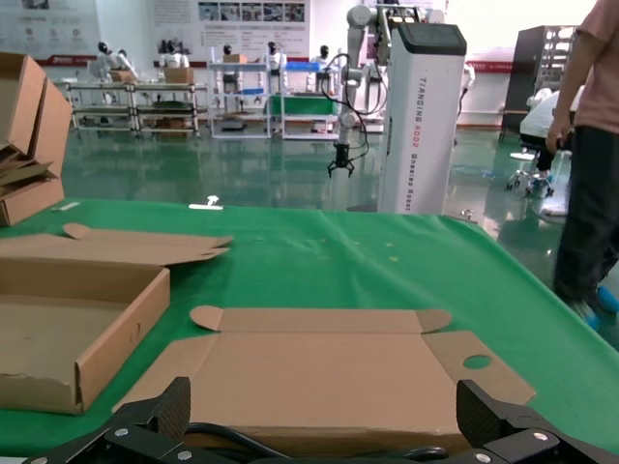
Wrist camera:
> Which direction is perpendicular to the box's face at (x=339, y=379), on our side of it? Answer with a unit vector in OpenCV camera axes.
(0.01, -0.99, -0.13)
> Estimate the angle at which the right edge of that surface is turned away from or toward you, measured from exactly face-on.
4° away
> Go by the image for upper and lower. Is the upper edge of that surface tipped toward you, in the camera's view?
no
